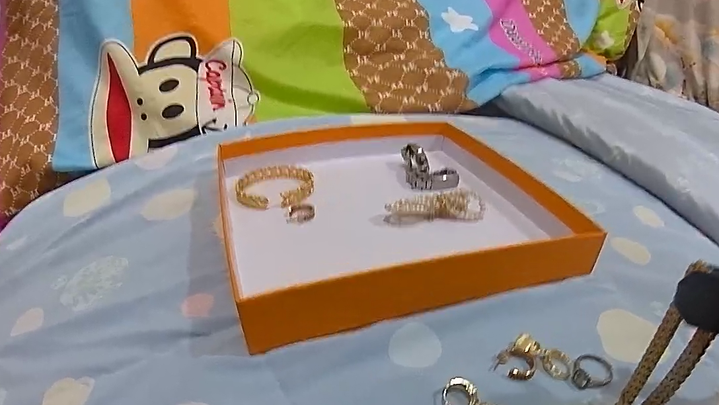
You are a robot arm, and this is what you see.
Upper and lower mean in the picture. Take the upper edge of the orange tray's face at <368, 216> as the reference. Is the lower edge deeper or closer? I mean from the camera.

closer

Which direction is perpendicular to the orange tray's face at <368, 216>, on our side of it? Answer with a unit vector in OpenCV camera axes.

[0.03, -0.87, -0.49]

